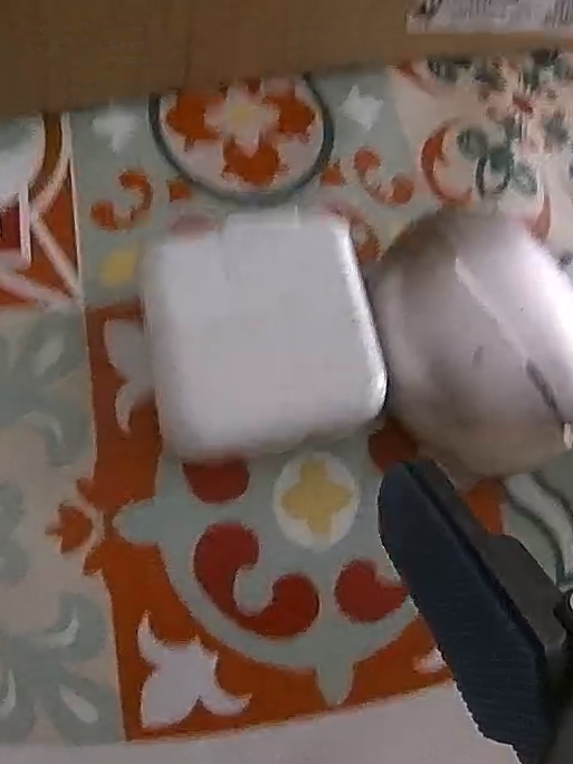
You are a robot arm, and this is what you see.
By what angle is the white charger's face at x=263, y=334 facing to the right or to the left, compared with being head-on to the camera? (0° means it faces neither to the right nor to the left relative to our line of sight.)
9° right.
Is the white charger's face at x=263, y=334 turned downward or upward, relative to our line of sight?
Up.
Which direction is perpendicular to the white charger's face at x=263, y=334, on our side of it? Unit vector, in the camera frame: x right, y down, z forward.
(0.18, -0.19, -0.97)
